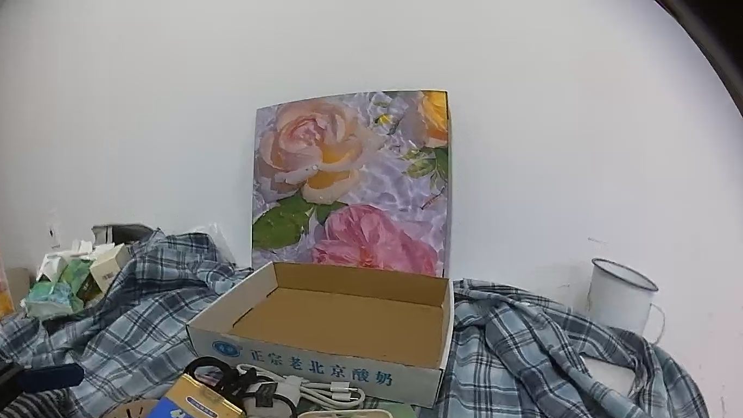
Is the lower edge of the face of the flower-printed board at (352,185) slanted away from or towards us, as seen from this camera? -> towards
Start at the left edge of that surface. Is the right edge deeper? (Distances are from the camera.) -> nope
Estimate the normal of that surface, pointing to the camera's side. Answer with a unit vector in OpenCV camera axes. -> [-0.27, -0.11, -0.96]
